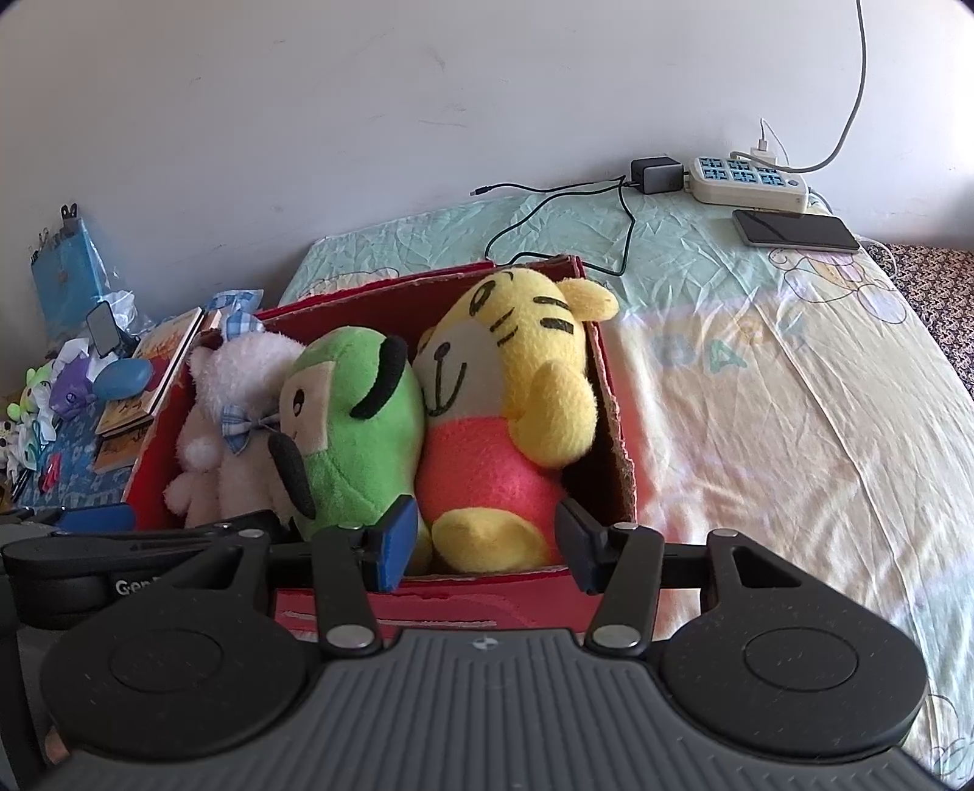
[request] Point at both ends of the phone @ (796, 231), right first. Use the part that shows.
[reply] (859, 237) and (732, 228)
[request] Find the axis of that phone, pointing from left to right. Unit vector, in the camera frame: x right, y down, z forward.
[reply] x=0.97, y=-0.02, z=-0.25
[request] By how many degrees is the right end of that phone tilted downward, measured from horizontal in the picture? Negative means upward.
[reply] 4
